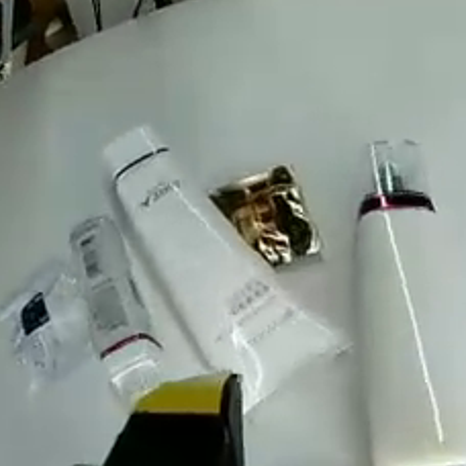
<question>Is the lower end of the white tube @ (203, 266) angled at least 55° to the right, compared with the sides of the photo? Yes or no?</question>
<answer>No.</answer>
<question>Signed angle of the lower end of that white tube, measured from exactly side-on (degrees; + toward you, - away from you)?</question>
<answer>30</answer>
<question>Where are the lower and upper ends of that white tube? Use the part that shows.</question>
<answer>(302, 385) and (118, 137)</answer>
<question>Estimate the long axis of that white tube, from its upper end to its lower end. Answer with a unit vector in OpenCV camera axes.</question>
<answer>(0.57, 0.68, -0.46)</answer>
